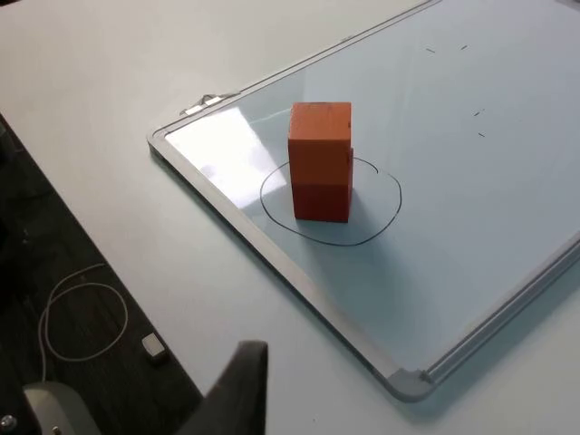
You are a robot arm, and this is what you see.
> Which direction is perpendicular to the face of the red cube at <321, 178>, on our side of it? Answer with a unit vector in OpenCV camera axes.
(-0.07, 0.77, -0.64)
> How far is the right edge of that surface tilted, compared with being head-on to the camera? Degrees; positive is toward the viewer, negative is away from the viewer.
3
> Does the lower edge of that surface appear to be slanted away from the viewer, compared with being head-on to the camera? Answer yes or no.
yes
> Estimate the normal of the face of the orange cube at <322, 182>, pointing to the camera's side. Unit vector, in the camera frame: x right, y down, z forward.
(-0.07, 0.77, -0.64)
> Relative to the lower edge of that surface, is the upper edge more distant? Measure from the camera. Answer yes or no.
no
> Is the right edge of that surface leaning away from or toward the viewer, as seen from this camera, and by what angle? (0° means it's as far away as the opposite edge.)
toward the viewer by 3°
